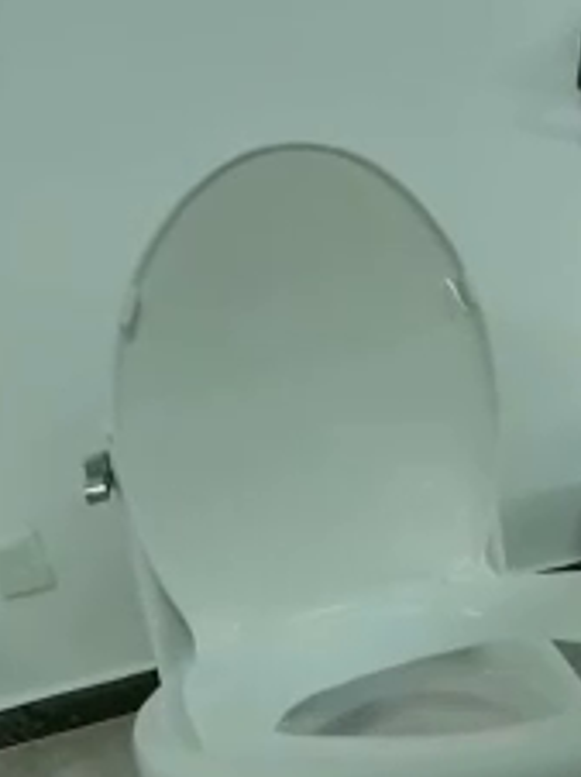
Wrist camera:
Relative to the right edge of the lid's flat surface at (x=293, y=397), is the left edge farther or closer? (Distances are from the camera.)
closer

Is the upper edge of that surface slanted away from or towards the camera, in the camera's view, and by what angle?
towards by 2 degrees

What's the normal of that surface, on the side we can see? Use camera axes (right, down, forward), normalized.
(0.19, 0.01, -0.98)

